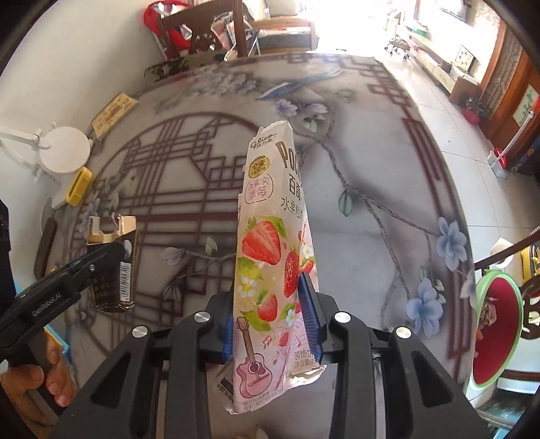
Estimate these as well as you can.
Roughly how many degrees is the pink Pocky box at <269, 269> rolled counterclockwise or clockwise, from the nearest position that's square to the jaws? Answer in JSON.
{"direction": "CW", "degrees": 4}
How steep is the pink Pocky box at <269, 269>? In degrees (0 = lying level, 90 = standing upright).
6°
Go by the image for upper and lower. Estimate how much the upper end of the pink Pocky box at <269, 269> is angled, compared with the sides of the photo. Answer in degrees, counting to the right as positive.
4
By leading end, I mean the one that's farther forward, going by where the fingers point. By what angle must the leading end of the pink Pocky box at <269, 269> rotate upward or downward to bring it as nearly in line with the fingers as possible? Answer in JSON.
{"turn": "down", "degrees": 61}
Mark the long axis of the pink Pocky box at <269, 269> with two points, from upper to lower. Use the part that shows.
<278, 120> and <260, 415>
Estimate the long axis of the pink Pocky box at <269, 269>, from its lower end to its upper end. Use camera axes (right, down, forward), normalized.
x=0.06, y=-0.95, z=0.29
